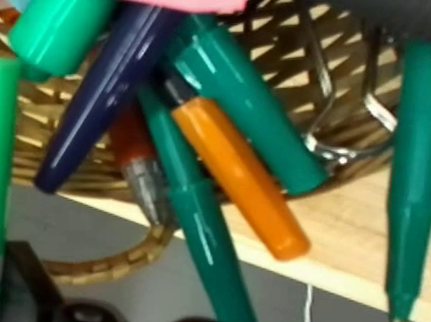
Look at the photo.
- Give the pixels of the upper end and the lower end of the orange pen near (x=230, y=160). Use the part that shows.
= (x=165, y=70) and (x=300, y=256)
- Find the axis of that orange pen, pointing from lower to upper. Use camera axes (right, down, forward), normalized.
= [-0.54, -0.84, -0.05]
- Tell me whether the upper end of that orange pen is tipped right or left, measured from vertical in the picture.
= left
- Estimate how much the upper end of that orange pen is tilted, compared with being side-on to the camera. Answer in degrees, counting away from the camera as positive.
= -4
